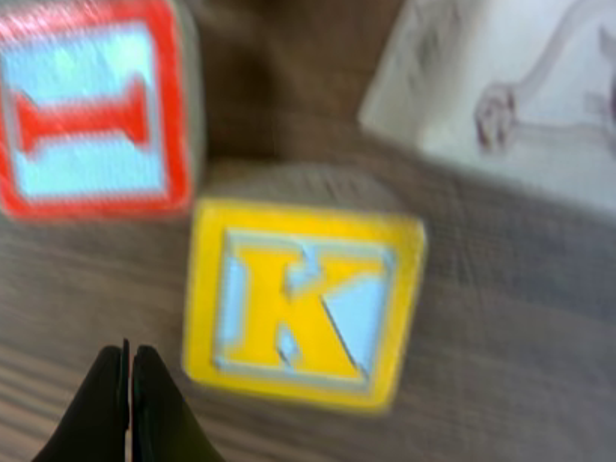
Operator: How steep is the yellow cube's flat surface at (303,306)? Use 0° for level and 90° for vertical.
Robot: 1°
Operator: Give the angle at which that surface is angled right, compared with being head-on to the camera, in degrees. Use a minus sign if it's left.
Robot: 7
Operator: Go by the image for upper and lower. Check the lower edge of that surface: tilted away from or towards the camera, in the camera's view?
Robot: Away
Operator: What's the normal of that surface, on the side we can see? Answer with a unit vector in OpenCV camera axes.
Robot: x=0.13, y=0.32, z=-0.94
